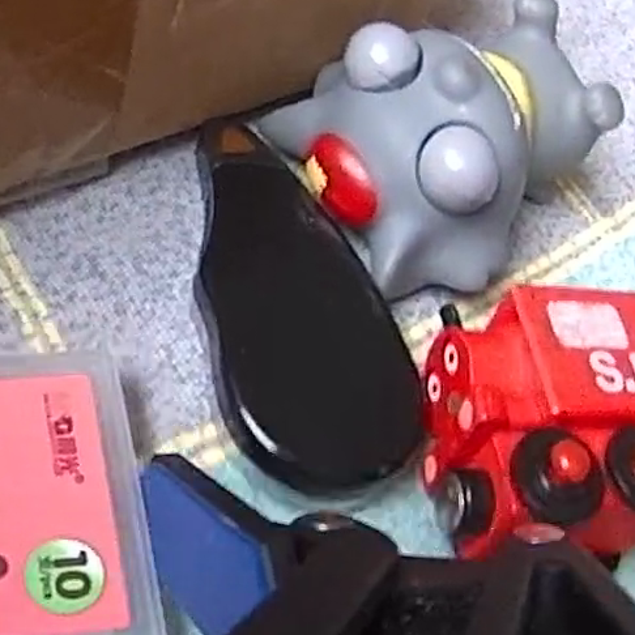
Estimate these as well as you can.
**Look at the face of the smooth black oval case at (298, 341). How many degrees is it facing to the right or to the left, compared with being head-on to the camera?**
22° right

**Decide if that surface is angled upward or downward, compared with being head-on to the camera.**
up

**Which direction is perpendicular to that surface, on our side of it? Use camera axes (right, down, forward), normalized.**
x=0.33, y=-0.58, z=-0.75

